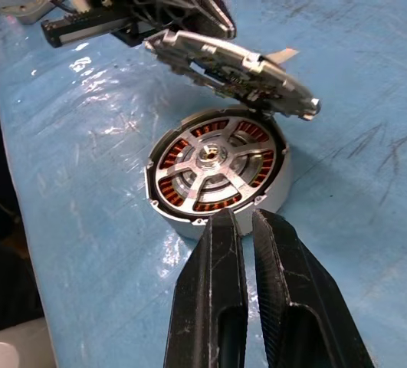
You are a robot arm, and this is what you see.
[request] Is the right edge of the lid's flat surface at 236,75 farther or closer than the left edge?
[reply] closer
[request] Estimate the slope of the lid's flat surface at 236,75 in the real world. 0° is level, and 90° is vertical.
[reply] 66 degrees
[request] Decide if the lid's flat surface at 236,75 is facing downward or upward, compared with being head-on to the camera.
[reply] down
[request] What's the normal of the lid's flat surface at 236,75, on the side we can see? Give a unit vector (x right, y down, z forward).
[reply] [-0.43, 0.90, 0.05]
